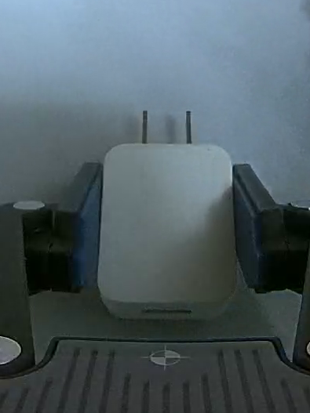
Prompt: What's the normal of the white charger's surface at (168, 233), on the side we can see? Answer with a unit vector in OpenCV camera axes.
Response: (-0.01, -0.31, -0.95)

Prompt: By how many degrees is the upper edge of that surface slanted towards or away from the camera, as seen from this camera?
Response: away by 15 deg

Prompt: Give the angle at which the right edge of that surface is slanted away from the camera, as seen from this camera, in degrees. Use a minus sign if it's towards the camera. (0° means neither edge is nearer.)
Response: 1

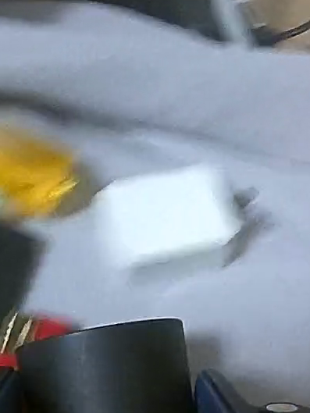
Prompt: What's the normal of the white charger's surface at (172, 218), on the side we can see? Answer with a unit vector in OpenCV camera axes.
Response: (0.04, -0.53, -0.85)

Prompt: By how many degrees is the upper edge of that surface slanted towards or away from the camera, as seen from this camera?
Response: away by 31 deg

